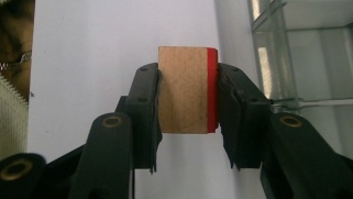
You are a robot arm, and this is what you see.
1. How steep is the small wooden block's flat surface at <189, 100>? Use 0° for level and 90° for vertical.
9 degrees
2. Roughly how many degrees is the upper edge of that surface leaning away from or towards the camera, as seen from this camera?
towards the camera by 6 degrees
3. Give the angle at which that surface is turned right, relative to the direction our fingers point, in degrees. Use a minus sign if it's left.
0
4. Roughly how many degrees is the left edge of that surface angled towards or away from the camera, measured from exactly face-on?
towards the camera by 5 degrees
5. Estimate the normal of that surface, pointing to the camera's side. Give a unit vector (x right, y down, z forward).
(0.04, 0.10, -0.99)
